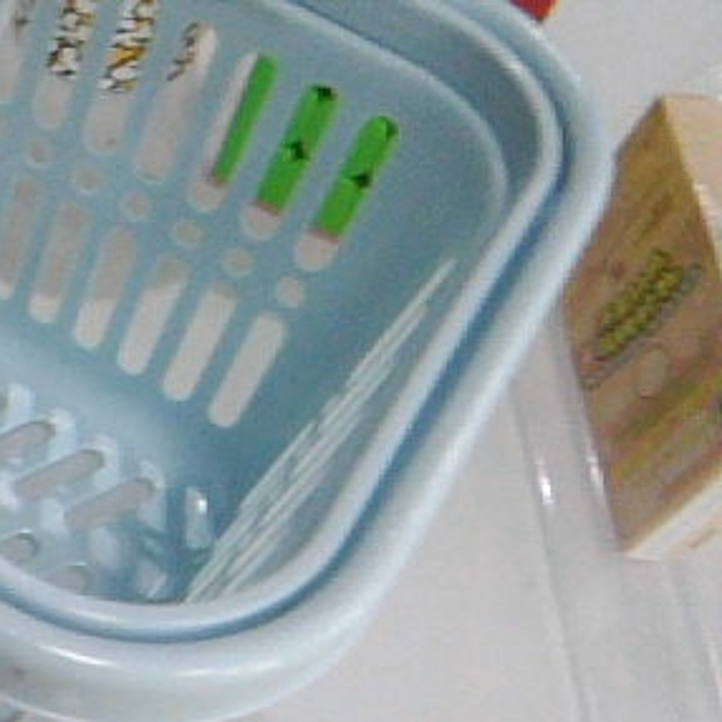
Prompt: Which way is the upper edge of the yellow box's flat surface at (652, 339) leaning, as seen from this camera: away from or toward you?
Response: away from me

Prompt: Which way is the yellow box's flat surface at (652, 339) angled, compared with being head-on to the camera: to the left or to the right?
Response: to the left

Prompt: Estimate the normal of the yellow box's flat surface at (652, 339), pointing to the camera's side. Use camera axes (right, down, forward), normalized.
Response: (-0.91, -0.14, -0.40)

